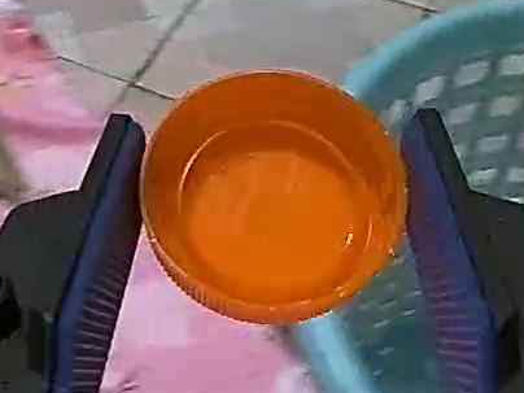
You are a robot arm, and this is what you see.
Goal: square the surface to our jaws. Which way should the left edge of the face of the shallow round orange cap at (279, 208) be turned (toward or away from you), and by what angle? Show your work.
Normal (right, down, forward): [0.01, -0.33, -0.94]
Line between the fingertips: [1.00, 0.00, 0.01]
Result: 0°
